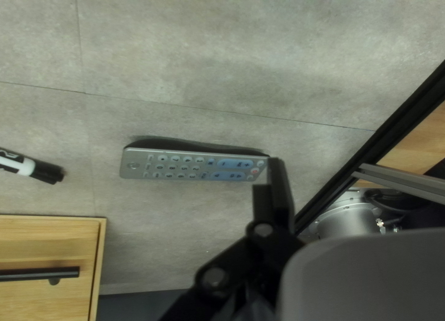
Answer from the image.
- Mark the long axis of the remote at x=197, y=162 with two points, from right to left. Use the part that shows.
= x=268, y=167 and x=120, y=157
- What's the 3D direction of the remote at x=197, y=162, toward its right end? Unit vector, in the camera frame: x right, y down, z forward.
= (0.93, 0.07, 0.35)
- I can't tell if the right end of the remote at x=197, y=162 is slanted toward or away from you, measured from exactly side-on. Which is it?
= away from me
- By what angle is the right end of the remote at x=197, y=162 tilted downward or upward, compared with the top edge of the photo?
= 4° downward
